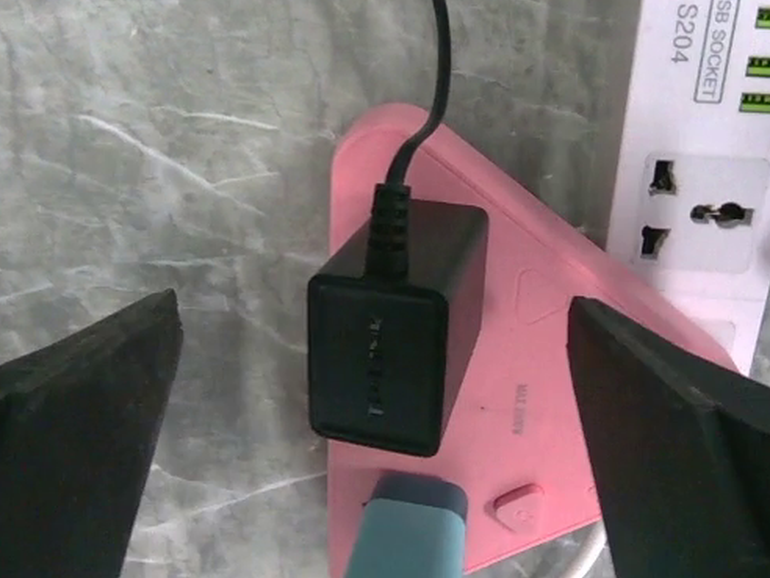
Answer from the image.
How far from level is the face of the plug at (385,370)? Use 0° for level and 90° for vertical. 28 deg.
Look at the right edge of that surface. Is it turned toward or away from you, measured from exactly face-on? Toward me.
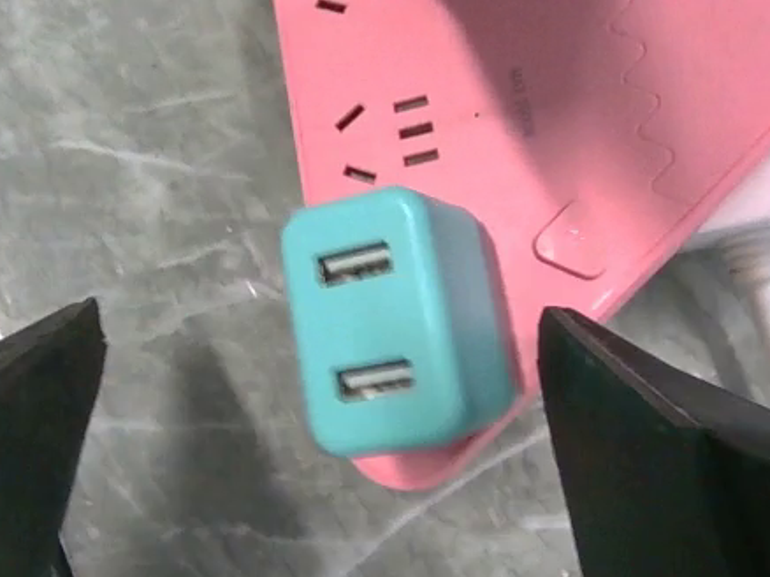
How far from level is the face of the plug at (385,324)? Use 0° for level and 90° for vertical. 23 deg.
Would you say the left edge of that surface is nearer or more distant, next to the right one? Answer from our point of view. More distant.
